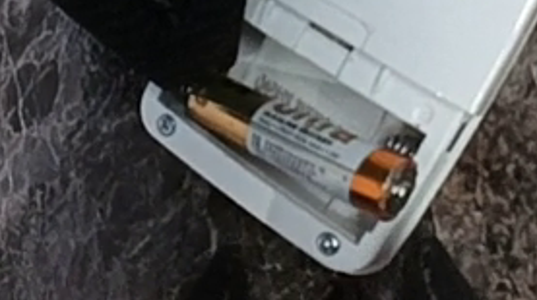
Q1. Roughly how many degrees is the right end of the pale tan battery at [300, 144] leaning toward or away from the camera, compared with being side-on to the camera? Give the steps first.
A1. Ends: right [411, 195]; left [190, 88]
Axis, left to right (right, down, forward): (0.79, 0.41, -0.46)
Result: toward by 26°

